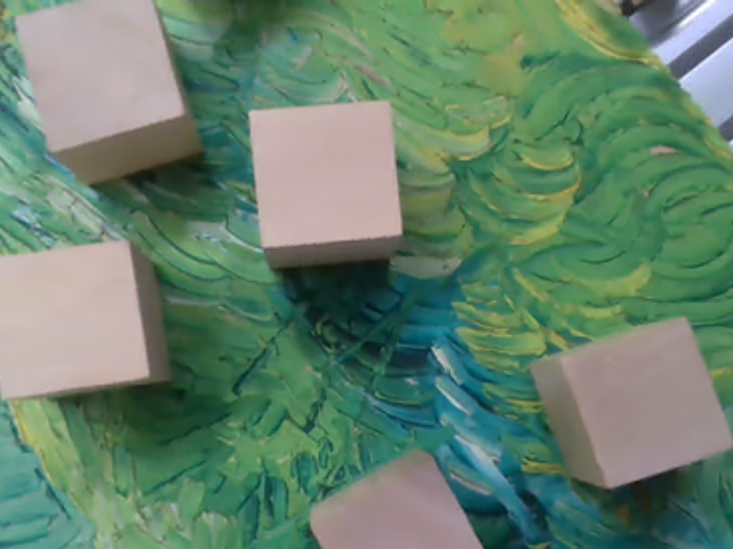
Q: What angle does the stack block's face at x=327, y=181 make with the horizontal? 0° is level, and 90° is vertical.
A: 1°.
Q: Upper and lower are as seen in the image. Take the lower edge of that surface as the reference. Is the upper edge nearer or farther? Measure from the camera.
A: Farther.
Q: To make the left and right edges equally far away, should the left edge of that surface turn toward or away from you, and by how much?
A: 0°.
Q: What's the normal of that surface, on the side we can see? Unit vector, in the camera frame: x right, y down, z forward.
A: x=0.05, y=-0.14, z=-0.99
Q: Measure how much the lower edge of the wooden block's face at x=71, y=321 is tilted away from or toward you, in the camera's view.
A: Toward by 5°.
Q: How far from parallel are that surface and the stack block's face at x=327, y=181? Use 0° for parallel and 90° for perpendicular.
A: 1°.
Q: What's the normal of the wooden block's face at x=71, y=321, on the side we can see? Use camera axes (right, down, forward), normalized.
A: x=0.04, y=-0.14, z=-0.99
